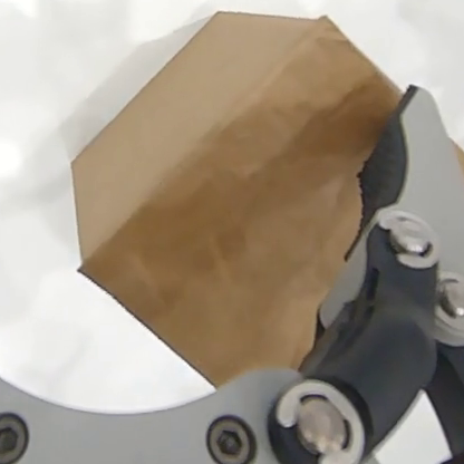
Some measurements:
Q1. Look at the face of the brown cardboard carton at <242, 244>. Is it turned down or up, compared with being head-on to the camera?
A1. Down

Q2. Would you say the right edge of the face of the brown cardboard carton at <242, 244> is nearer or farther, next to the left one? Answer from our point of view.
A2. Farther

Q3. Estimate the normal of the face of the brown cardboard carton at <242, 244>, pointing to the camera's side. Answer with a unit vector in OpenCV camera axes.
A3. x=0.29, y=0.38, z=-0.88

